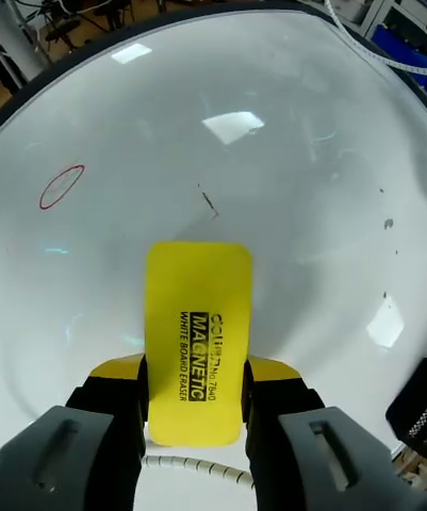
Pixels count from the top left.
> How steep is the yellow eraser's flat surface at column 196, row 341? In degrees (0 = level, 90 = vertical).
4°
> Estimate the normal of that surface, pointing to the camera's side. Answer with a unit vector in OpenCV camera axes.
[0.10, -0.10, -0.99]
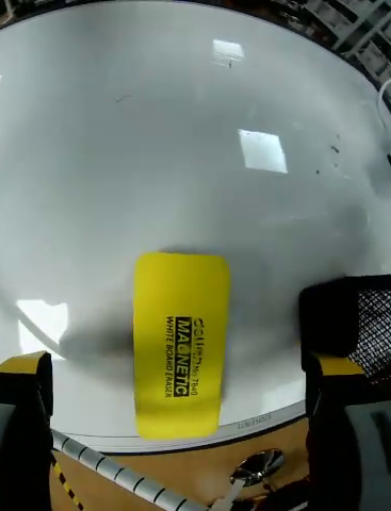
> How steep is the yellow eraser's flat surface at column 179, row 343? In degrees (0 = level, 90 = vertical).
0°
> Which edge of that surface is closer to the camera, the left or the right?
left
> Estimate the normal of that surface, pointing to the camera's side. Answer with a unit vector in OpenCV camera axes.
[0.23, -0.12, -0.97]
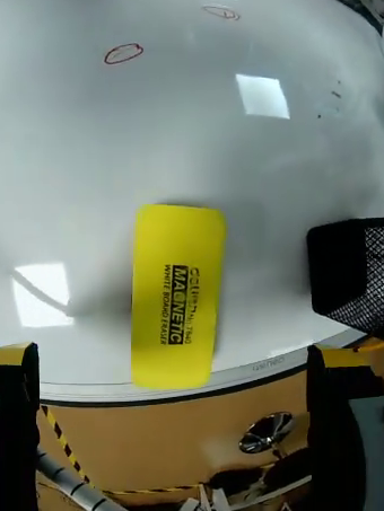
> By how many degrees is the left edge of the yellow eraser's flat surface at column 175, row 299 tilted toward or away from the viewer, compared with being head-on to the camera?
toward by 7°
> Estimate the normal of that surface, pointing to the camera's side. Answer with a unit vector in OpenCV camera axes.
[0.19, 0.05, -0.98]
